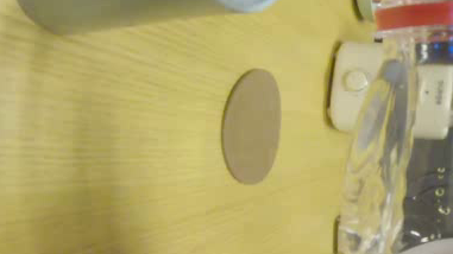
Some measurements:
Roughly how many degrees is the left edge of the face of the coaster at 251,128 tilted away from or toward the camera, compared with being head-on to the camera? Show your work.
Normal (right, down, forward): (0.82, 0.06, -0.57)
Result: Toward the camera by 59°
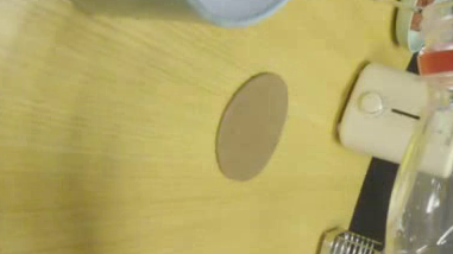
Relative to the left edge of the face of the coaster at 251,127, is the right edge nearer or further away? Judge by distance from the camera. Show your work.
Normal (right, down, forward): (0.74, 0.25, -0.63)
Result: Further away
